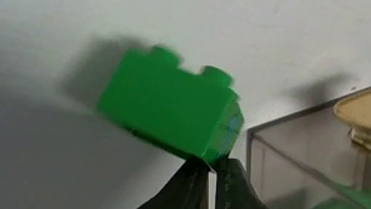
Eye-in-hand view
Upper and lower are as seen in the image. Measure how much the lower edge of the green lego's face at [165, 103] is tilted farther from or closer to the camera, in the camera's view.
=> Closer by 14°
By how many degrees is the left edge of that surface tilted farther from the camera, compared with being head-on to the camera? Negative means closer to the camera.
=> 13
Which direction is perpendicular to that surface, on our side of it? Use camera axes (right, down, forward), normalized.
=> (-0.17, -0.23, -0.96)
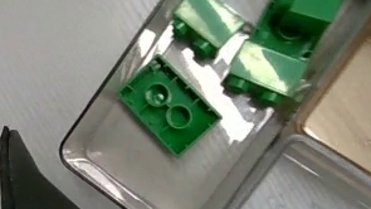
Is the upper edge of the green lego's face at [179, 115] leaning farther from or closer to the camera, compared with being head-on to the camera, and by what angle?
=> Farther by 9°
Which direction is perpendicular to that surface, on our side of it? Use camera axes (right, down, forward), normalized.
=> (0.01, -0.18, -0.98)
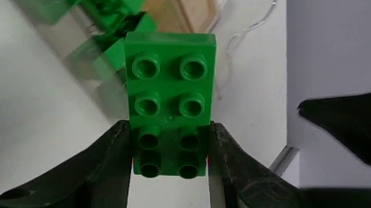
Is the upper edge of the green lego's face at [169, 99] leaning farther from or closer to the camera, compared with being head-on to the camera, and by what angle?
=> Closer by 33°
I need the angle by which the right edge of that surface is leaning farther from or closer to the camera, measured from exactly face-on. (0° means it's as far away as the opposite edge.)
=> Closer by 2°
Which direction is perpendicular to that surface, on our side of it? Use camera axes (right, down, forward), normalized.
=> (0.01, 0.55, -0.84)
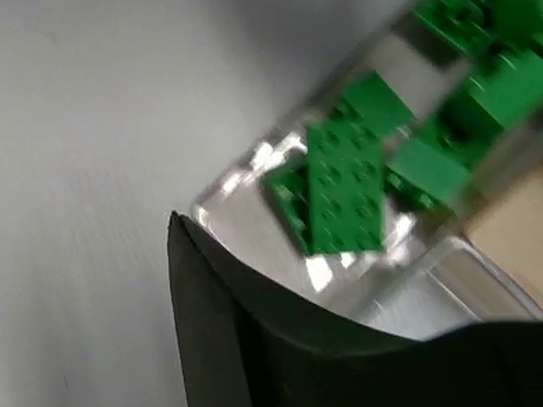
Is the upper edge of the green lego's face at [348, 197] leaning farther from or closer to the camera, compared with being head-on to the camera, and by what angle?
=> Closer by 13°
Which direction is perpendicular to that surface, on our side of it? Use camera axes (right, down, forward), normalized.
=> (0.33, 0.21, -0.92)
